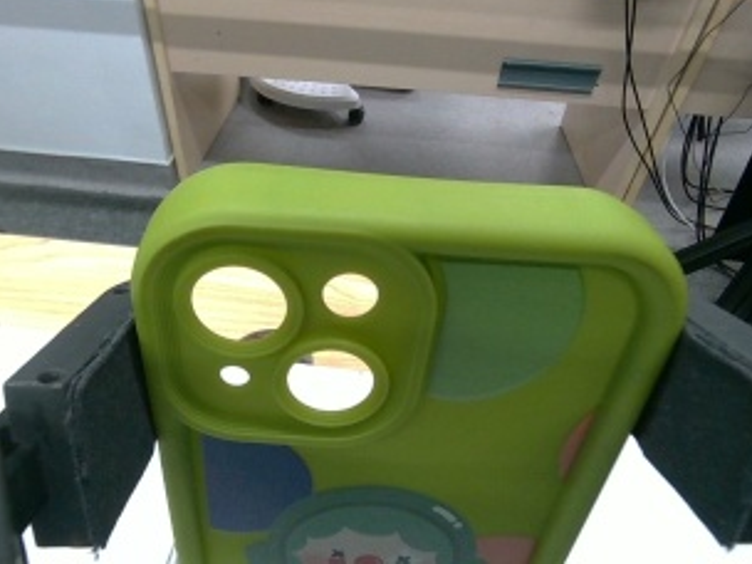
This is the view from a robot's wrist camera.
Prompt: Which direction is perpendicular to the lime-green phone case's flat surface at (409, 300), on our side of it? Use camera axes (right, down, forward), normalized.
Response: [0.04, 0.49, -0.87]

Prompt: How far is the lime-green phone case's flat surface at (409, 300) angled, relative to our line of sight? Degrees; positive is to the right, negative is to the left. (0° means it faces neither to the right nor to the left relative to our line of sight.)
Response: 6

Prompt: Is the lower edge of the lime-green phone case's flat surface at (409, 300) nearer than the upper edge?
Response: No.

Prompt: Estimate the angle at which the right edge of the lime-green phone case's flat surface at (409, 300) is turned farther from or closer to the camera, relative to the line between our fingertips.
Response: 1 deg closer to the camera.

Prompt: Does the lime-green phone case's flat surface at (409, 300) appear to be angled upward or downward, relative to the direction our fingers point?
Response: Downward.

